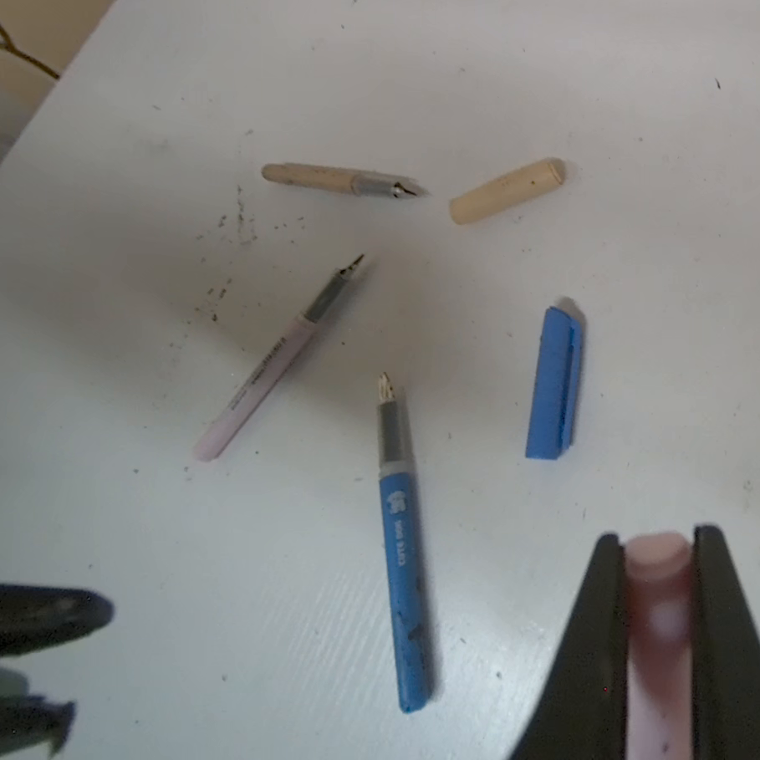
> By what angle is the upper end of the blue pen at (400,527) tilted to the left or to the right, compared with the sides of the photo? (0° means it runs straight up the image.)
Left by 5°
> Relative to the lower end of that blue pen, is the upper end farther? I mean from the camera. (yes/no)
Yes
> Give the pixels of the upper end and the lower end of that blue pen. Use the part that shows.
(387,373) and (415,710)
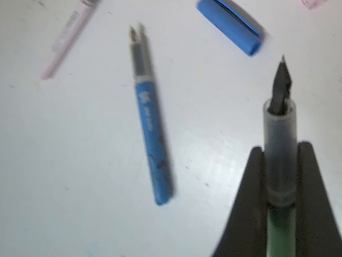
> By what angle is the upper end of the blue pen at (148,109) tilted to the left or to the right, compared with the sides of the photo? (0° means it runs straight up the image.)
Left by 10°
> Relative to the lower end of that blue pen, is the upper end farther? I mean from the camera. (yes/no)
Yes
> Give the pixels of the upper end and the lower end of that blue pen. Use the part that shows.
(134,26) and (165,203)
